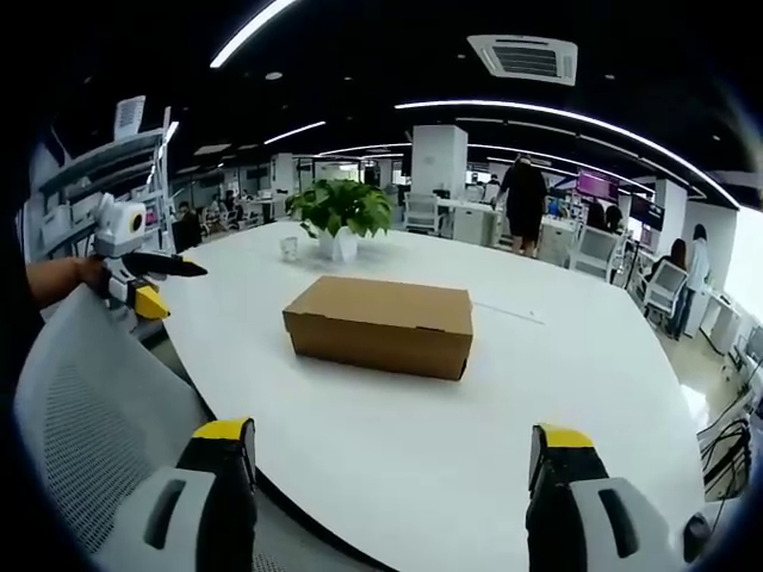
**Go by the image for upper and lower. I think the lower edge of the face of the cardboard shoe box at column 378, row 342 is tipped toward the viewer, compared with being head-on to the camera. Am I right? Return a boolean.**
false

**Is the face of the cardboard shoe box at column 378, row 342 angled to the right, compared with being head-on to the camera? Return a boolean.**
false

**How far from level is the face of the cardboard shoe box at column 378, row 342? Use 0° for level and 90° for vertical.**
88°

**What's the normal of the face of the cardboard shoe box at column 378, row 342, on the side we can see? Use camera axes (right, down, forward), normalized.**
[-0.24, 0.42, -0.88]

